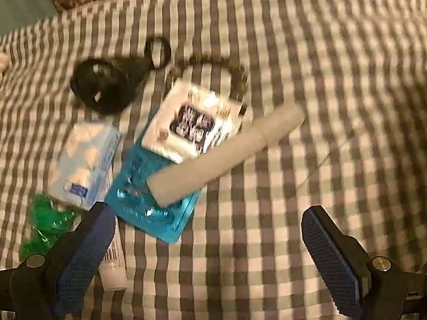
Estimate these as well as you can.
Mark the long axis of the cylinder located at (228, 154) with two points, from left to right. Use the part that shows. (153, 198) and (302, 109)
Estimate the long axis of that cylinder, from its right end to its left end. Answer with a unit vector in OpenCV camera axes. [-0.85, 0.50, -0.17]
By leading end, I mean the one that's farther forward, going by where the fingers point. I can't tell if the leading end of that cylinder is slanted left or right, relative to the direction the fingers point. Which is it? Right.
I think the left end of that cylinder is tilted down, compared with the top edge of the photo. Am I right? Yes.
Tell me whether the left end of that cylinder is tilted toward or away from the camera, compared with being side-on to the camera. Toward.
